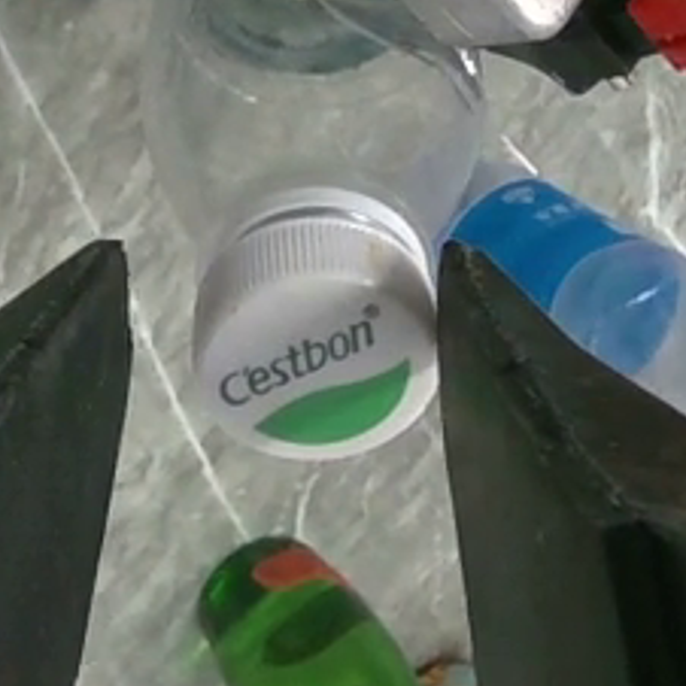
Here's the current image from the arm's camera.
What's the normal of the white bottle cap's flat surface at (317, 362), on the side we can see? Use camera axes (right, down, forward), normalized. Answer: (0.06, 0.59, -0.80)
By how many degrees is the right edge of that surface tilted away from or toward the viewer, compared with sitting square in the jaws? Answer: Away by 3 degrees.
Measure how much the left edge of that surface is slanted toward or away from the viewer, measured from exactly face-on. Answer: Toward by 3 degrees.
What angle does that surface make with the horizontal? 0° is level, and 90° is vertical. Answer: 27 degrees.
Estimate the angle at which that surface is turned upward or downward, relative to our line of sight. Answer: Down by 37 degrees.
